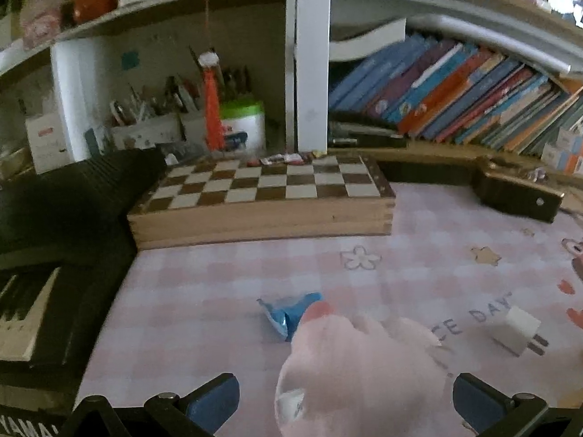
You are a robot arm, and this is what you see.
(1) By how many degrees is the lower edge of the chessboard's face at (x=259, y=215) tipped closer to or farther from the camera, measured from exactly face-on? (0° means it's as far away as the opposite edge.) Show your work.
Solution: Normal (right, down, forward): x=0.00, y=0.39, z=-0.92
Result: Farther from the camera by 23°
